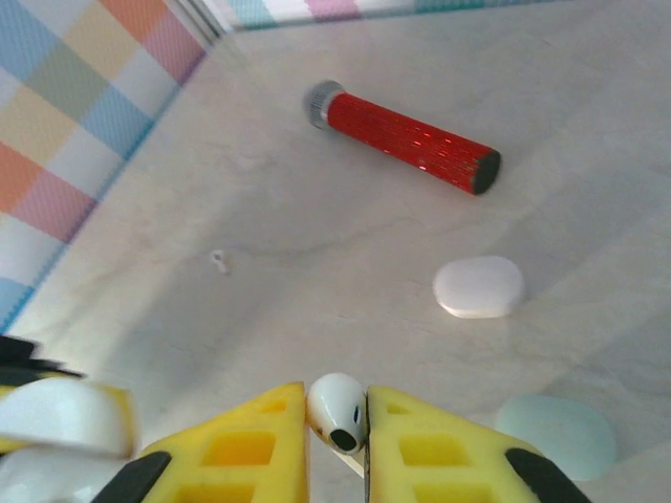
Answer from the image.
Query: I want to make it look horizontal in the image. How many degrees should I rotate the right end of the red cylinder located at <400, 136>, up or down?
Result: Turn it 25 deg up.
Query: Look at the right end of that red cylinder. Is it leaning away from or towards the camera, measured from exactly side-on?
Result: Towards.
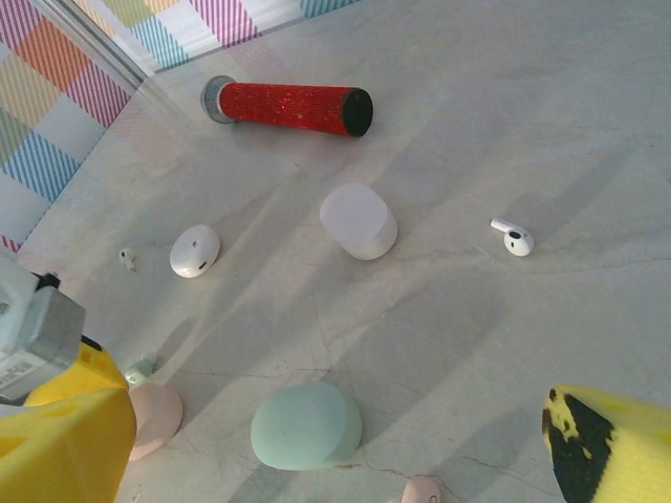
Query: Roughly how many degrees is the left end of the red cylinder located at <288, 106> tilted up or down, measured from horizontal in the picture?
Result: 4 deg up.
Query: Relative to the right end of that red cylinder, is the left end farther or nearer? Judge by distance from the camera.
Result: Farther.
